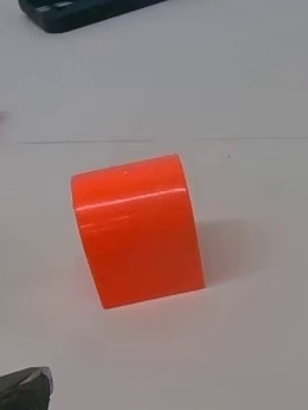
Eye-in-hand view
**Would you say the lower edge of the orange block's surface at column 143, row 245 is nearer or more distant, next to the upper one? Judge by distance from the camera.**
More distant

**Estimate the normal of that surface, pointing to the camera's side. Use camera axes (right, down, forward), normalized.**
x=0.07, y=0.33, z=-0.94

